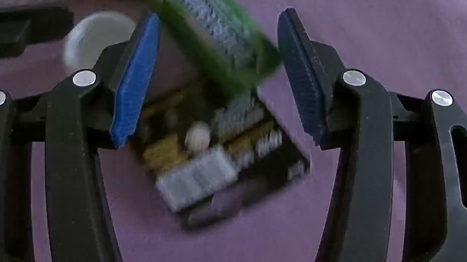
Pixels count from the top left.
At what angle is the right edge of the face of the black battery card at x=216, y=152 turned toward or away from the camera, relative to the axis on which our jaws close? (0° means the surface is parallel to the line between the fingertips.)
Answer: Toward by 1°
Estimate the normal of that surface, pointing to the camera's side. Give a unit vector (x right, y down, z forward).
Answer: [0.04, 0.02, -1.00]
